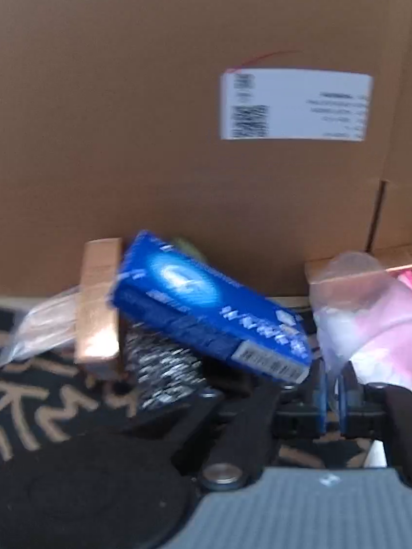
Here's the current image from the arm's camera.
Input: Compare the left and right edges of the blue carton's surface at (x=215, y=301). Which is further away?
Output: right
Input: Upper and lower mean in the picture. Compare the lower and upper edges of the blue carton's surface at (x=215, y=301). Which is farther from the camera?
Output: upper
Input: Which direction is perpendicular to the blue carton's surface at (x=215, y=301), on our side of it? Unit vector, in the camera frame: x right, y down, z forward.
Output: (0.50, -0.75, -0.43)
